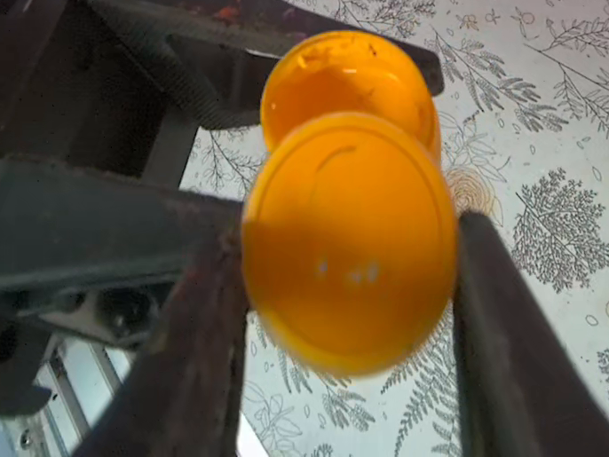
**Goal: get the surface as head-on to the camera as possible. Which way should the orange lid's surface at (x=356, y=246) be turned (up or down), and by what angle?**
Turn it 14° up.

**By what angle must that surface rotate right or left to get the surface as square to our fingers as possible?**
Turn it 3° right.

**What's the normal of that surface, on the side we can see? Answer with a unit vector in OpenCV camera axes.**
[-0.11, 0.21, -0.97]

